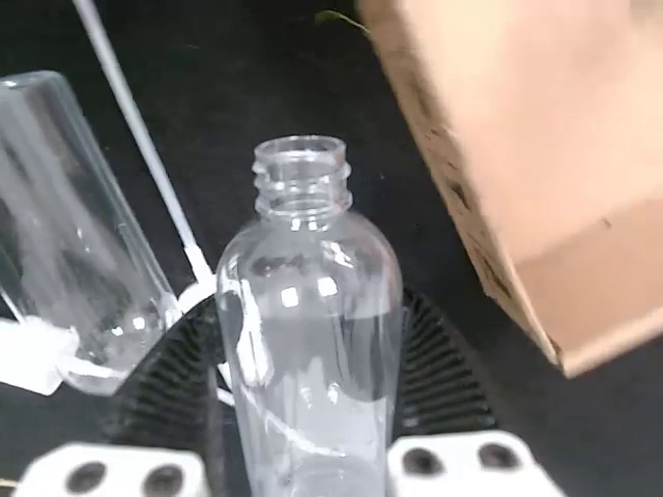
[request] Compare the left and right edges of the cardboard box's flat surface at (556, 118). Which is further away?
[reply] The right edge
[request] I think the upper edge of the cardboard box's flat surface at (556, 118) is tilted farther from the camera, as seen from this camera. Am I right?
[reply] No
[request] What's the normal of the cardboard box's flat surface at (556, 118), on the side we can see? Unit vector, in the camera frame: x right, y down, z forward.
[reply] (0.11, 0.35, -0.93)
